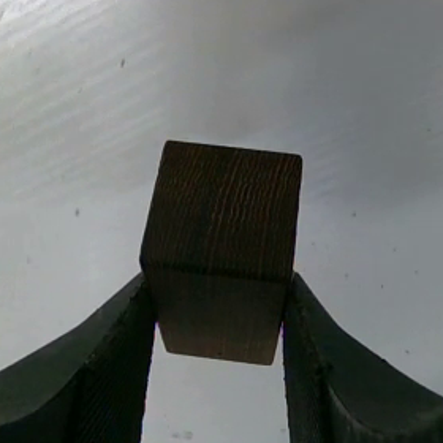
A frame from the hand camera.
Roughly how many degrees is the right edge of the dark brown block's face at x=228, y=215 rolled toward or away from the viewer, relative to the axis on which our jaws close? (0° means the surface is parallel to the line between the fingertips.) 0 deg
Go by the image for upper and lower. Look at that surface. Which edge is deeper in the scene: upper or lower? The upper edge
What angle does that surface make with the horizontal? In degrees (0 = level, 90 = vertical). 57 deg
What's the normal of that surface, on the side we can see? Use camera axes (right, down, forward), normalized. x=-0.03, y=-0.48, z=-0.87
